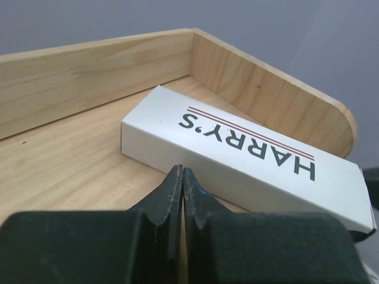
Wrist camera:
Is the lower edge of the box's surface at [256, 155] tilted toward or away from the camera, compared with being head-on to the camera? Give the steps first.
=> Normal (right, down, forward): x=0.18, y=-0.68, z=-0.71
Result: toward the camera
